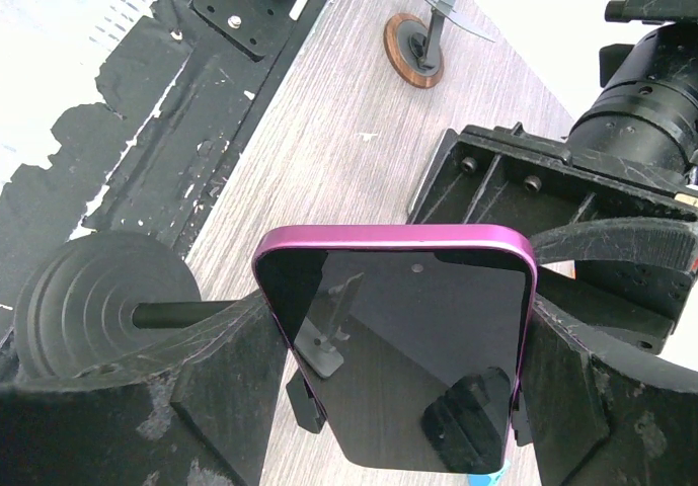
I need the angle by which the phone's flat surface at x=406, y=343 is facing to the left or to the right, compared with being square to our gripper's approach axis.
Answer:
3 deg left.
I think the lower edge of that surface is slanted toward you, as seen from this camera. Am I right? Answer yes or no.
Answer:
No.
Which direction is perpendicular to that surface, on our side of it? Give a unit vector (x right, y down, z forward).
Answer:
x=-0.17, y=0.64, z=-0.75
